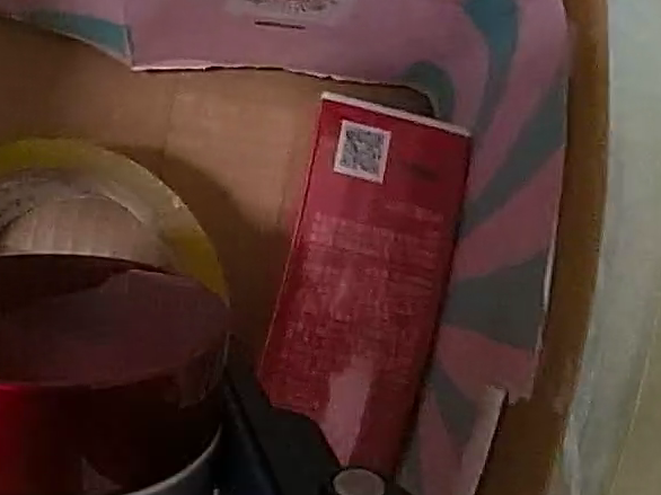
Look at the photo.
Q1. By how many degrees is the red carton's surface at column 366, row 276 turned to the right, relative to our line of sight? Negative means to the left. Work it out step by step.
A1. Normal (right, down, forward): (0.15, -0.03, -0.99)
Result: 11

